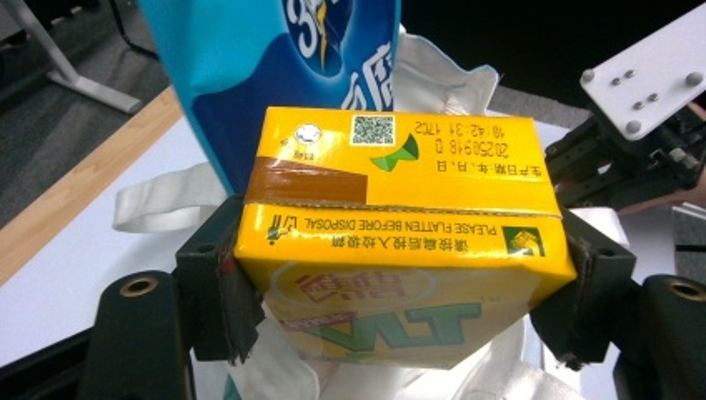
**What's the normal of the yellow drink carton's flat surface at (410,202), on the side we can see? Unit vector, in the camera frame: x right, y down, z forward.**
(0.00, -0.46, -0.89)

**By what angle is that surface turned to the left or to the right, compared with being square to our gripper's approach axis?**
0°

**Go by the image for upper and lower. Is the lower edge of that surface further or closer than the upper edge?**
closer

